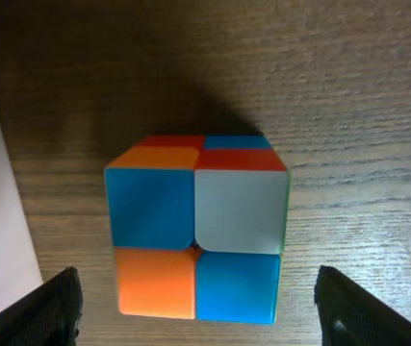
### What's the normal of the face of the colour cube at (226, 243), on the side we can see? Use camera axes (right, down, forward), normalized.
[-0.04, 0.35, -0.93]

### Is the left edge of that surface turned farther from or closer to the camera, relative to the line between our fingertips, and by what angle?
farther from the camera by 4 degrees

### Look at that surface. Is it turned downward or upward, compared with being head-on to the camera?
downward

